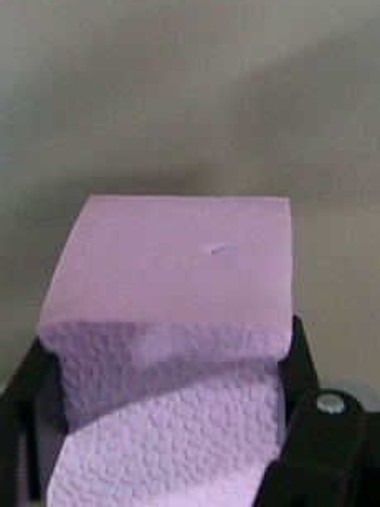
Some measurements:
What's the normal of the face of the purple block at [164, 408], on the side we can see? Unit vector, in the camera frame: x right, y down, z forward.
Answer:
[-0.10, 0.41, -0.91]
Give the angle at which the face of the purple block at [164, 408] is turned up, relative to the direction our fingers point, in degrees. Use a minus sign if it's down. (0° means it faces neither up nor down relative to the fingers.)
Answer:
-5
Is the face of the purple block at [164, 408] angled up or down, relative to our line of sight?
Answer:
Down
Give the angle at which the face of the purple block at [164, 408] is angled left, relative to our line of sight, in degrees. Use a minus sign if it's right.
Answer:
9
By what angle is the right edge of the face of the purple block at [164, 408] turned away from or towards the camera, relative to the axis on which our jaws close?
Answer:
Towards by 4 degrees
